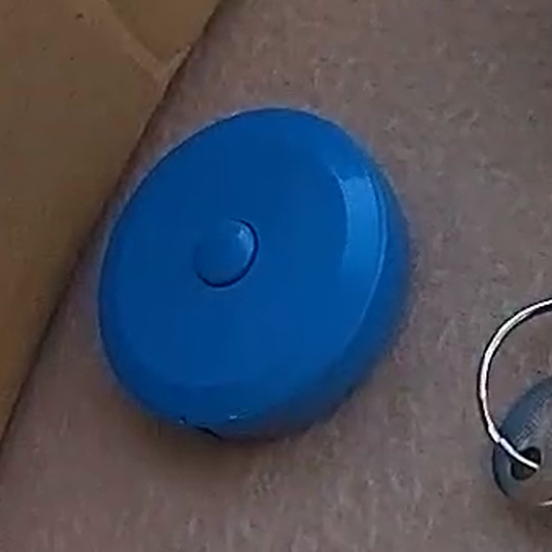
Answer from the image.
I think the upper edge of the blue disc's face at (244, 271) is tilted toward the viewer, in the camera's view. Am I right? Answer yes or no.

No.

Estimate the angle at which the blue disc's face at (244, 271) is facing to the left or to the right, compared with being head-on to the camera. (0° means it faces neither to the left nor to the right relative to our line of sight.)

28 deg to the left.

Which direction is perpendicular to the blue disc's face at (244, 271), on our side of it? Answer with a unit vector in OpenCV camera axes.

(-0.41, -0.34, -0.85)

